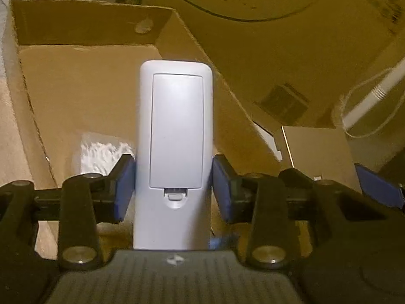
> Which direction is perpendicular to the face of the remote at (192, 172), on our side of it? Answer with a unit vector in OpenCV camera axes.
(0.10, 0.03, -0.99)
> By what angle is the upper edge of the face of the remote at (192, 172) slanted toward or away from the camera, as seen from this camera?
5° toward.
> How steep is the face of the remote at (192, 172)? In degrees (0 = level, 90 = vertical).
43°.
